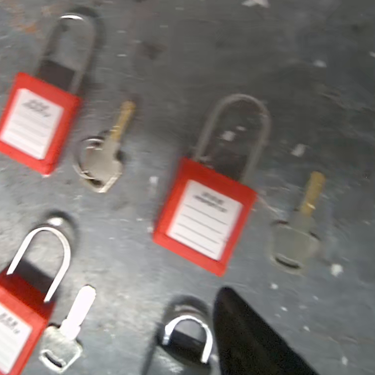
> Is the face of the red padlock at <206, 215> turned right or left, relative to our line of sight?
right
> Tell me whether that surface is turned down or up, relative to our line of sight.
down
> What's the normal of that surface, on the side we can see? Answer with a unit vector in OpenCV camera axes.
x=0.10, y=0.18, z=-0.98
